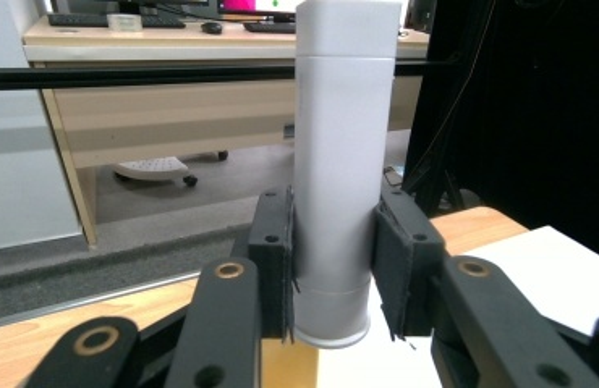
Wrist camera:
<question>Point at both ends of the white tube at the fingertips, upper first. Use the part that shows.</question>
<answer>x=354, y=0 and x=324, y=347</answer>
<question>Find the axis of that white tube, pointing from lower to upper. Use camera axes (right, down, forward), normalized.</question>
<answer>[0.05, -0.95, -0.30]</answer>
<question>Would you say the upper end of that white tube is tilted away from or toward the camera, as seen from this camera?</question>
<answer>Toward.</answer>
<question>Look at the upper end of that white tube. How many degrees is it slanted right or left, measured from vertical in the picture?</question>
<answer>Right by 5°.</answer>
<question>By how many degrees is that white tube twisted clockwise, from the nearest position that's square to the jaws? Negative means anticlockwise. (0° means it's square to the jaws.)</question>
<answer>3</answer>
